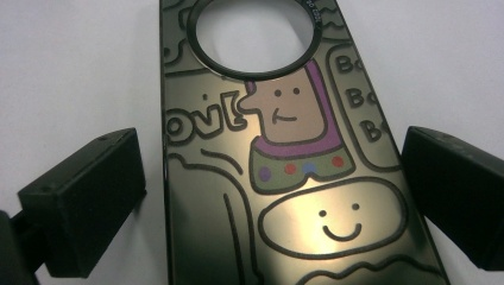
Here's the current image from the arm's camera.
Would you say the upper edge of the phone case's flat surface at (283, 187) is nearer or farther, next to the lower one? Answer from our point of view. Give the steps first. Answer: Normal (right, down, forward): (0.01, -0.38, -0.93)
Result: Farther
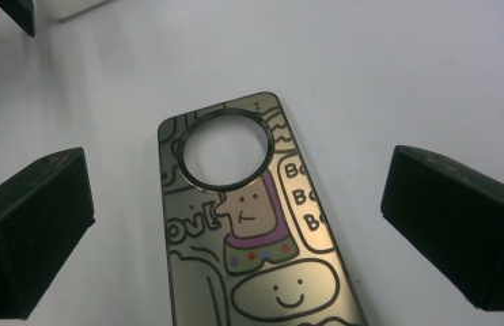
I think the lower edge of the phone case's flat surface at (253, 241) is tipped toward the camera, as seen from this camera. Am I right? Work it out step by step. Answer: Normal (right, down, forward): (-0.11, -0.50, -0.86)
Result: Yes
